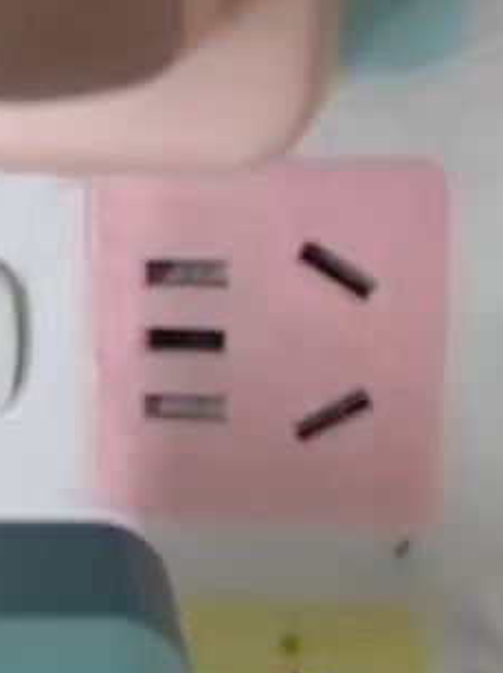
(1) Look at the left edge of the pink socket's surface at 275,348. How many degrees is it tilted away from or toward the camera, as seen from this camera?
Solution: Toward the camera by 4°
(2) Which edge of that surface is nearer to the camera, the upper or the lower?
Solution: The upper edge
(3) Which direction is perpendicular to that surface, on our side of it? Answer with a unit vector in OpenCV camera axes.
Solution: [0.05, 0.28, -0.96]
